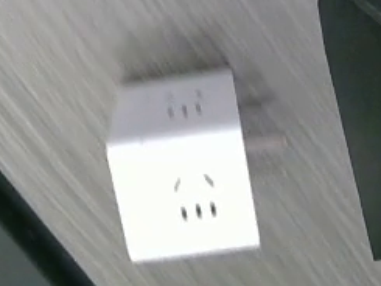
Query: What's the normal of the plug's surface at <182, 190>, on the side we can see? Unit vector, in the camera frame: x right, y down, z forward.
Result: [0.05, 0.55, -0.83]
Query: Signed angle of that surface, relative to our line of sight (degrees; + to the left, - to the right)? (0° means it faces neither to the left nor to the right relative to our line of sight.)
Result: -2
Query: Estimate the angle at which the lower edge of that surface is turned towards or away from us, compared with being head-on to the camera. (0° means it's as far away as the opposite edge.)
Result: 37° away
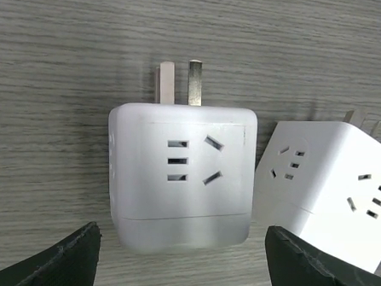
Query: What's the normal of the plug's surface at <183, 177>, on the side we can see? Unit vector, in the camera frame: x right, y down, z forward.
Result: [0.30, 0.02, -0.95]
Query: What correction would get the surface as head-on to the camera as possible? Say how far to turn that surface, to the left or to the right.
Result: Turn it 17° left
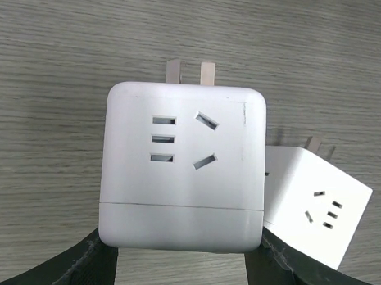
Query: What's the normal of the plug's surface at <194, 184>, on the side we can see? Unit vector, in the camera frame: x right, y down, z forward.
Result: [0.00, -0.09, -1.00]
